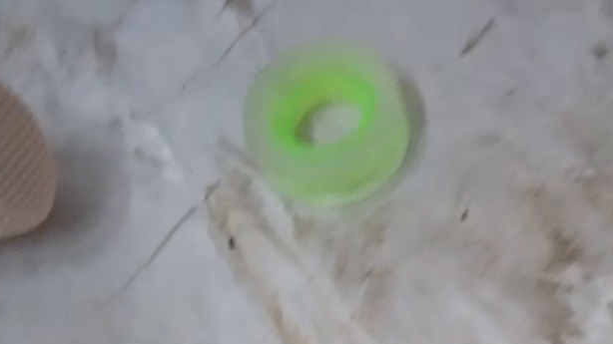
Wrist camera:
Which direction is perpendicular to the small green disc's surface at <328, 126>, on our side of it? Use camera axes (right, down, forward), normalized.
[-0.32, -0.64, -0.70]
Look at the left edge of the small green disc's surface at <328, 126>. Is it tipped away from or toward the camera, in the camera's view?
away
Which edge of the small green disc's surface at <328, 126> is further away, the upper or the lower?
upper
